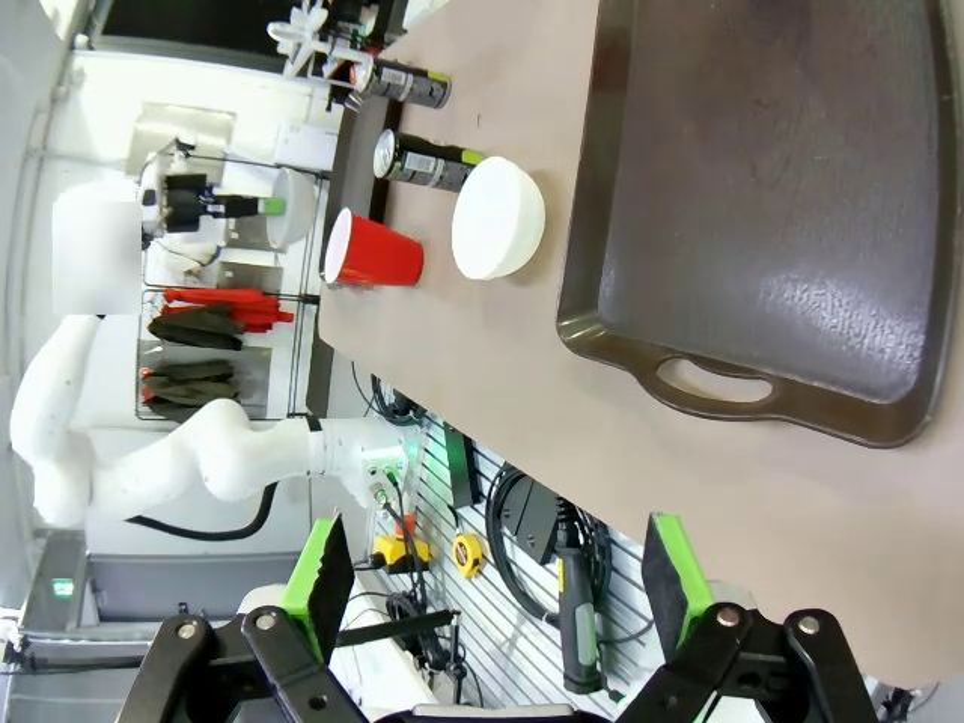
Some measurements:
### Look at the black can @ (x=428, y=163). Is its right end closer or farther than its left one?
Farther.

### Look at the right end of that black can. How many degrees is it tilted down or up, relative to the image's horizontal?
Down by 10 degrees.

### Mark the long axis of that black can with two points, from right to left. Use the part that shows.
(x=481, y=173) and (x=374, y=154)

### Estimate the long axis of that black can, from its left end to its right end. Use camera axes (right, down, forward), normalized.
(0.88, 0.03, 0.47)

